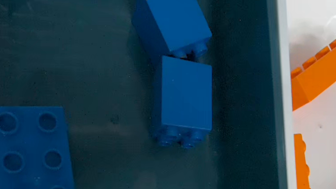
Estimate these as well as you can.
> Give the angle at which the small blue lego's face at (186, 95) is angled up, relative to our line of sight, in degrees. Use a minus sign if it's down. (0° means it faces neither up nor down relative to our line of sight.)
21
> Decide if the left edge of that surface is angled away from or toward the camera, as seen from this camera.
Toward.
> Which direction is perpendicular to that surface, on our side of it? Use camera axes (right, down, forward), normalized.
[0.25, -0.34, -0.91]
